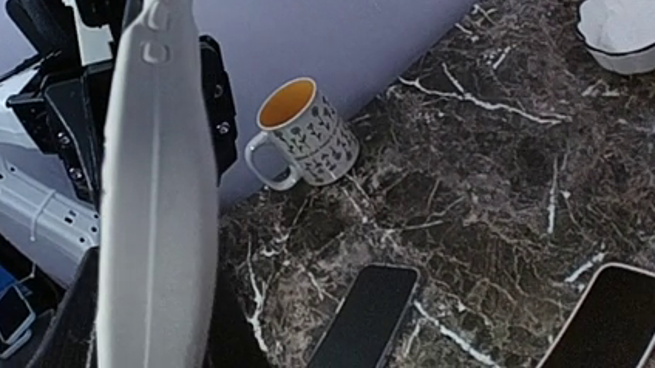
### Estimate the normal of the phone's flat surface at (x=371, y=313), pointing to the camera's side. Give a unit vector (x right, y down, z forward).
(-0.48, -0.62, -0.61)

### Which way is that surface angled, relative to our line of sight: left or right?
left

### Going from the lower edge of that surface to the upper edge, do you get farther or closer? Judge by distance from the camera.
farther

